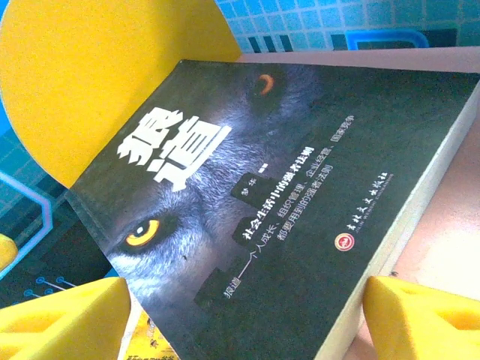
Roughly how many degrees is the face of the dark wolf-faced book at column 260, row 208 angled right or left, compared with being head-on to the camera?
30 degrees left.
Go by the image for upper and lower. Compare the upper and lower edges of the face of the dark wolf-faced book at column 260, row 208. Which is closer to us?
Lower.
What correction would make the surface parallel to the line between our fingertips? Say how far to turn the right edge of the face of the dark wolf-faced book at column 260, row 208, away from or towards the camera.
Turn it 28 degrees away from the camera.
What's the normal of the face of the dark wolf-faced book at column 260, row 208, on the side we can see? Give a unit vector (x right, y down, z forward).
x=-0.48, y=-0.55, z=-0.68
